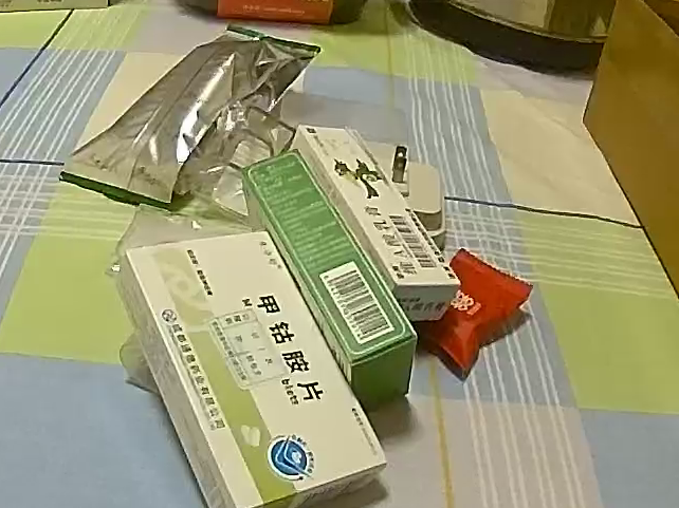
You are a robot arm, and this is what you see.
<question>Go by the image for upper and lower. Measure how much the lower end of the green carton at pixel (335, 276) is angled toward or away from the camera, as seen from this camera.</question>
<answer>28° toward the camera</answer>
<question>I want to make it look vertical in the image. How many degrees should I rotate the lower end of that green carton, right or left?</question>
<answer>turn it 30° left</answer>
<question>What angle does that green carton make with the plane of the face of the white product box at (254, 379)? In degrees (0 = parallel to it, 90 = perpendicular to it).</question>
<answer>4°</answer>
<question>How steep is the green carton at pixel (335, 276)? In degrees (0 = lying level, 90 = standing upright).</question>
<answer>13°</answer>
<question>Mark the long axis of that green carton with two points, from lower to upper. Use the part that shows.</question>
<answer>(402, 395) and (265, 157)</answer>
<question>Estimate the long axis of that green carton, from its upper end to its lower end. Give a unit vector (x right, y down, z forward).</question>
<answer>x=0.45, y=0.76, z=-0.48</answer>
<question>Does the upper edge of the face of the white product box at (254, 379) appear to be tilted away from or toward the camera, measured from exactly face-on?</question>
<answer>away from the camera</answer>
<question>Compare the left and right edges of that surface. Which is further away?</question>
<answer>the right edge</answer>
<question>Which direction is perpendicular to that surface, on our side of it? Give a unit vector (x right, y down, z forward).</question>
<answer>x=0.42, y=-0.60, z=-0.68</answer>
